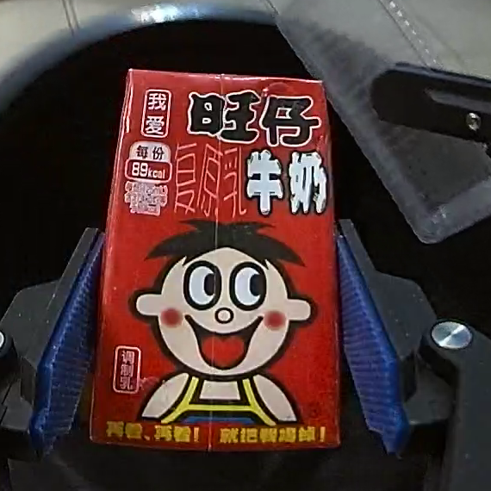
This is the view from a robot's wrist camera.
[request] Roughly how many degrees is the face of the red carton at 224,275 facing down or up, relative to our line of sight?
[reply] up by 13°
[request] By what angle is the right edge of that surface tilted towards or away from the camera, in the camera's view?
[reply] away from the camera by 7°
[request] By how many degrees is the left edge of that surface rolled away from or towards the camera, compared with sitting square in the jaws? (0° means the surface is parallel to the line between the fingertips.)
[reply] towards the camera by 6°
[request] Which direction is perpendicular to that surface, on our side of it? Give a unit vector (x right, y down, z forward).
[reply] x=0.16, y=-0.28, z=-0.95
